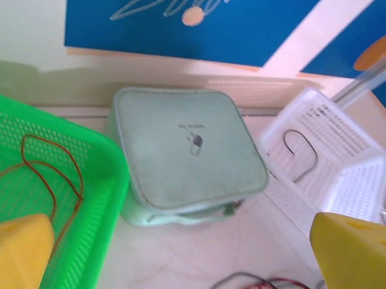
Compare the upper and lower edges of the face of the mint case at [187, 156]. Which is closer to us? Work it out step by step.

Normal (right, down, forward): x=0.44, y=-0.48, z=-0.76
Result: The lower edge

